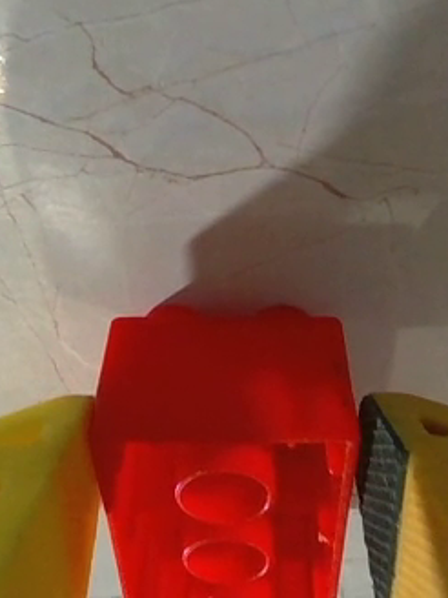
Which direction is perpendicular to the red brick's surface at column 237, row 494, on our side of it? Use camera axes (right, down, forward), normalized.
[0.01, 0.68, -0.73]
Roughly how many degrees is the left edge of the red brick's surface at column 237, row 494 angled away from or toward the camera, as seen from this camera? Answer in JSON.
{"direction": "toward", "degrees": 3}
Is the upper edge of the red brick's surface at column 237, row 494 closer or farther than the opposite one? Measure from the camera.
closer
